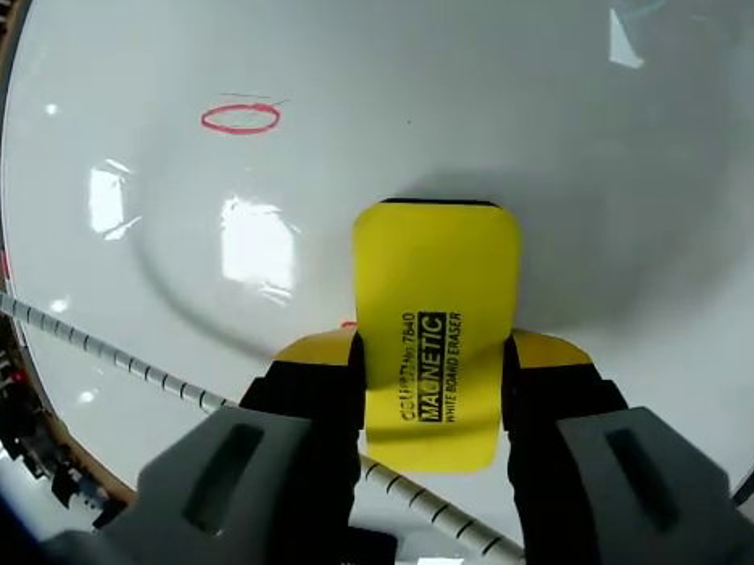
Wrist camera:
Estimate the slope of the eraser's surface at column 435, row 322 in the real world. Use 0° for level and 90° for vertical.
9 deg
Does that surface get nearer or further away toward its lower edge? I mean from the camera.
Further away
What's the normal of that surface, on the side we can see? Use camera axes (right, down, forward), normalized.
(-0.15, 0.18, -0.97)
